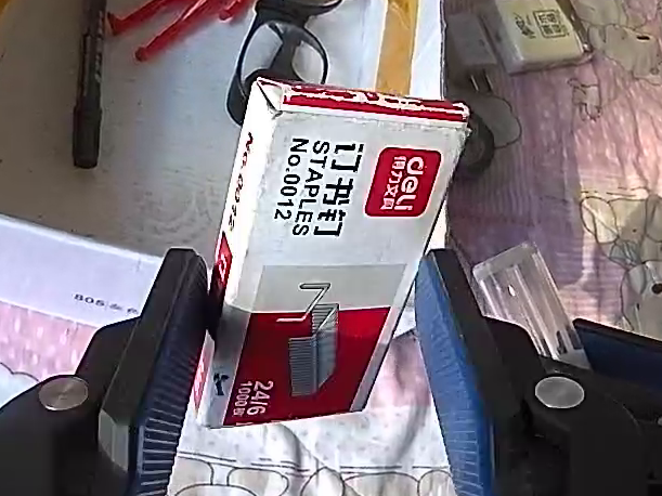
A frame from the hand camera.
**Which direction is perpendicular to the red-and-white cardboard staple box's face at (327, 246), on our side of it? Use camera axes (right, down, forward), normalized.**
(0.36, 0.52, -0.77)

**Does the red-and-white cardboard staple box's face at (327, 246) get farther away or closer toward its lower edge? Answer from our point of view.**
farther away

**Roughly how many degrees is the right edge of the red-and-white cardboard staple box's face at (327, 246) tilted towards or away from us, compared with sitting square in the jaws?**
away from us by 19 deg

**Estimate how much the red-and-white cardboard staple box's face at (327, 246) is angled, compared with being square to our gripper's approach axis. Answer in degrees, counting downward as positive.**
5

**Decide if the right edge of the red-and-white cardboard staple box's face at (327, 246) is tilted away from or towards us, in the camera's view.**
away from us

